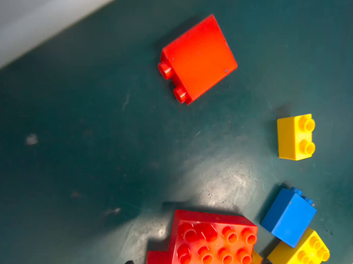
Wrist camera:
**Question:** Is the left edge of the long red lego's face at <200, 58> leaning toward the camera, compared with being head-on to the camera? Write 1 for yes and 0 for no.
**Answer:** 1

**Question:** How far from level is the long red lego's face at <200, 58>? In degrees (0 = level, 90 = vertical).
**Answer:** 1 deg

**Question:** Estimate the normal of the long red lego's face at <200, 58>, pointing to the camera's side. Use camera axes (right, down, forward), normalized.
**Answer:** (0.17, 0.03, -0.98)

